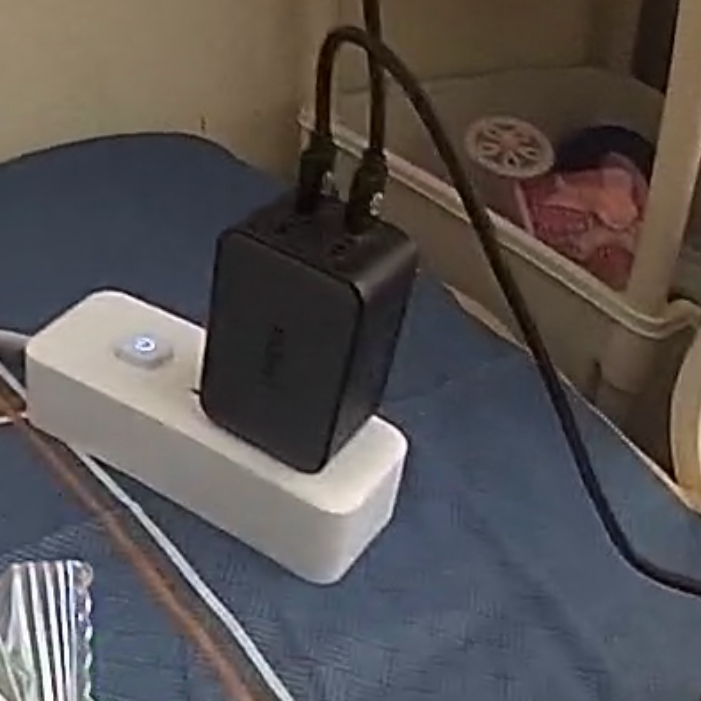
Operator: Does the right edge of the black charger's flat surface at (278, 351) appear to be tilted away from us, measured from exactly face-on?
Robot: Nope.
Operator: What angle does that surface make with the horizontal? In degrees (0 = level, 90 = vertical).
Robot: 90°.
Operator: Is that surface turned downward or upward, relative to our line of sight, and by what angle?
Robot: 31° down.
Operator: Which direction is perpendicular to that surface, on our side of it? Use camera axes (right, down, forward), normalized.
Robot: x=-0.38, y=0.46, z=-0.80
